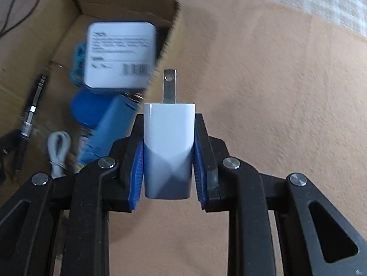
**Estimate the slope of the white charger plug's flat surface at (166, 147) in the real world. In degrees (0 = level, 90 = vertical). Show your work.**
Normal (right, down, forward): (0.03, 0.16, -0.99)
Up: (-0.08, -0.14, -0.99)
Result: 18 degrees.

